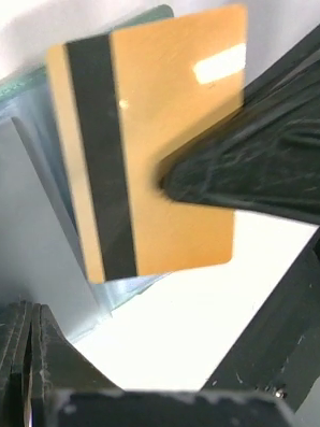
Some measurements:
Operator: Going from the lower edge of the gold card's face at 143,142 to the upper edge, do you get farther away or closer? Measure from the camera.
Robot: closer
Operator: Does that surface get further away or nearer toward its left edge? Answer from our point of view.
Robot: nearer
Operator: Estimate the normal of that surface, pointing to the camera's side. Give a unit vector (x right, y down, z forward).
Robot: [0.19, 0.44, -0.88]
